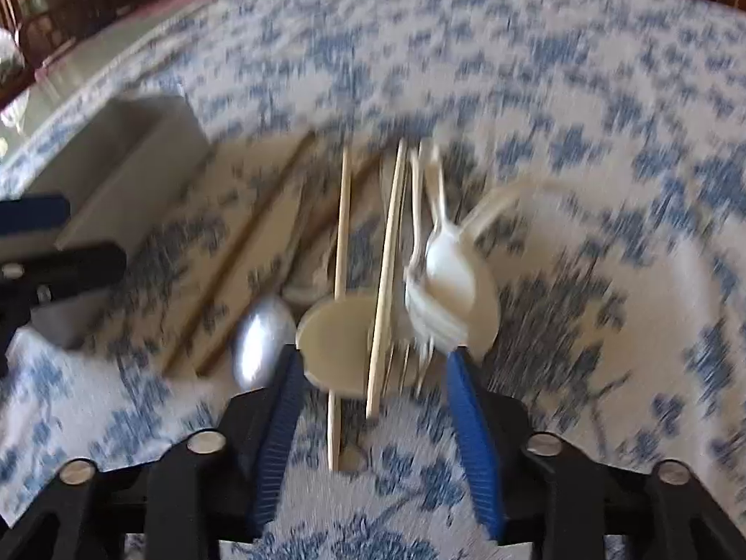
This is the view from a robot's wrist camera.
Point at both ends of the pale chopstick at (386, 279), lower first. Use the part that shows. (369, 419) and (402, 139)
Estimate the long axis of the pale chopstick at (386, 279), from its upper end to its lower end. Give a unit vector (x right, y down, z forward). (-0.11, 0.71, -0.70)
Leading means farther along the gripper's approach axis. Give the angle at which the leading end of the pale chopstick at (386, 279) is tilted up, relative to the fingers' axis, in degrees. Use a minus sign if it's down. 27
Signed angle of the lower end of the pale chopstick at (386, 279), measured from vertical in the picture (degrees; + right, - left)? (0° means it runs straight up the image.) -7
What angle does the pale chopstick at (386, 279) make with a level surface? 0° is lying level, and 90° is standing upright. 9 degrees
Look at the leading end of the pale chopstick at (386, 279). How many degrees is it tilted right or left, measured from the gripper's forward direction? Right by 7 degrees
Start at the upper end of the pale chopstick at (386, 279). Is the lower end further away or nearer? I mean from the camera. Nearer
